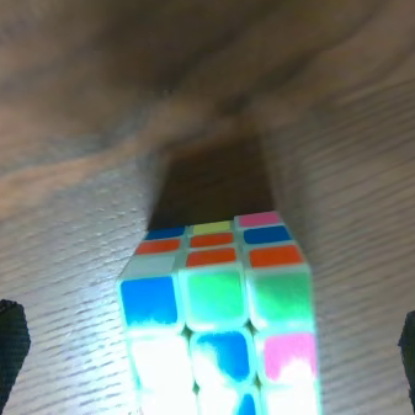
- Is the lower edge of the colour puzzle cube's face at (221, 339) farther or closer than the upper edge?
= farther
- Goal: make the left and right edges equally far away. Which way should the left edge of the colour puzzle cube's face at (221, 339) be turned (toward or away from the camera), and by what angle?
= 0°
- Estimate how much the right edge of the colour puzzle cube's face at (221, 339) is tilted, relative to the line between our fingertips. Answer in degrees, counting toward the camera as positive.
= 1
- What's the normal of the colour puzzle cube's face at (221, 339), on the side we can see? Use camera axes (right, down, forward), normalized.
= (-0.03, 0.19, -0.98)
